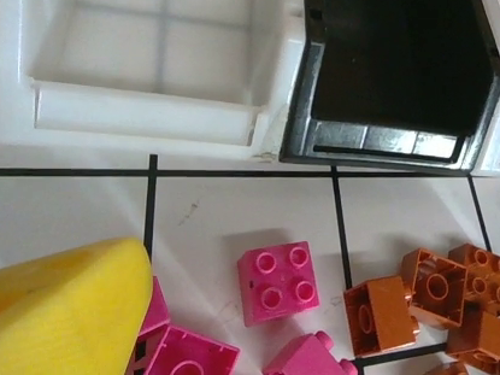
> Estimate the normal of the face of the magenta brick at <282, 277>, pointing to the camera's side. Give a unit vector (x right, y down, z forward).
x=0.15, y=-0.31, z=-0.94
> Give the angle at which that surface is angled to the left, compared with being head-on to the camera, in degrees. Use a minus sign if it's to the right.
-12
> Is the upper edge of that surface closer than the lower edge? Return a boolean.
false
